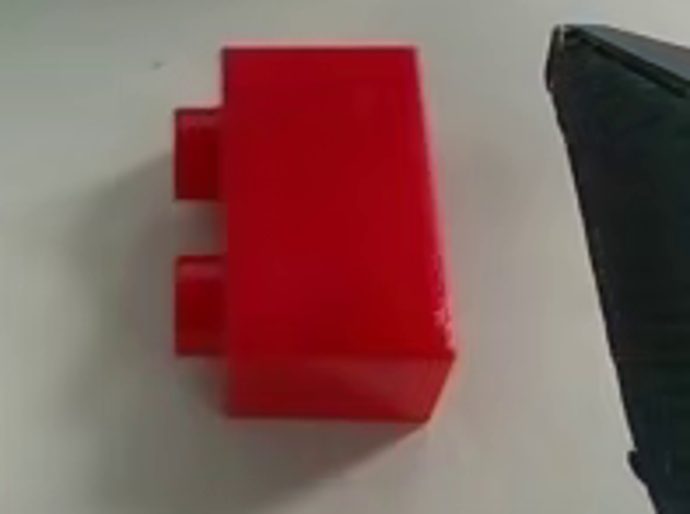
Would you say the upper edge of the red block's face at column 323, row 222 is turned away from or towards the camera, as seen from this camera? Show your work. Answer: Normal (right, down, forward): [0.04, -0.38, -0.92]
Result: away from the camera
